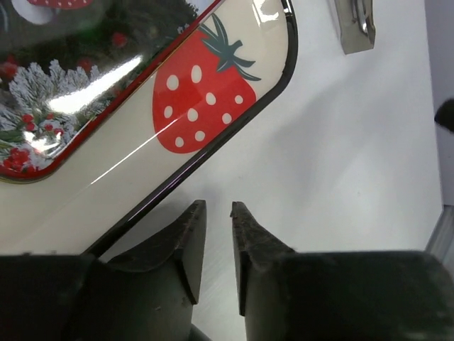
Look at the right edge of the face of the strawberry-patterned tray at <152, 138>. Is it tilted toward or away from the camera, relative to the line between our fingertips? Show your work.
Normal (right, down, forward): (0.63, 0.07, -0.77)
Line between the fingertips: (1.00, -0.01, -0.01)
Result: away
